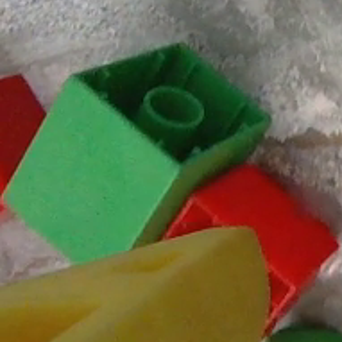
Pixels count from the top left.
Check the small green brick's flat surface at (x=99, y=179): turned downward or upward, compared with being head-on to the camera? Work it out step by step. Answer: Normal (right, down, forward): (-0.62, 0.35, -0.70)
Result: downward
